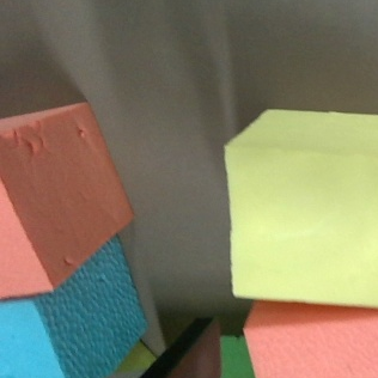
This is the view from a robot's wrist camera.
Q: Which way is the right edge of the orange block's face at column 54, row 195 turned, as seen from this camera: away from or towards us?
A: away
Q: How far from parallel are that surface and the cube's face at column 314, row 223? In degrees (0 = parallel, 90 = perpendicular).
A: 89 deg
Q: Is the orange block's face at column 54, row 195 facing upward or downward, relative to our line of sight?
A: up
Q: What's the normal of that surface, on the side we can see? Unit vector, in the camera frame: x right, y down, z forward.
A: x=0.88, y=-0.17, z=-0.45
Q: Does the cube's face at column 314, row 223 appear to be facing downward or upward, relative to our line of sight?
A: down
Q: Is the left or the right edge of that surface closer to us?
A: right
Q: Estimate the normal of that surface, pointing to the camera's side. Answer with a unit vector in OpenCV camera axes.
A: x=-0.38, y=0.36, z=-0.85
